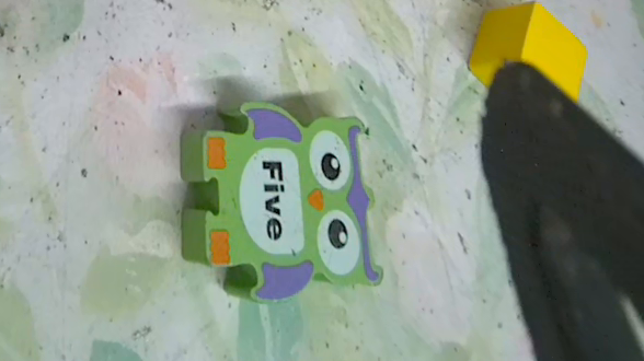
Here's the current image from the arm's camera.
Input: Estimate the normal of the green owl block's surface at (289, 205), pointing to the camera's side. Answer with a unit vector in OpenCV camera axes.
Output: x=0.57, y=-0.03, z=-0.82
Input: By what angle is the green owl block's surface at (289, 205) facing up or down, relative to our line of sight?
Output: 0 degrees.
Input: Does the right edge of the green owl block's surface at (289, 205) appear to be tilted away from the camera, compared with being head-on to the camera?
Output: Yep.
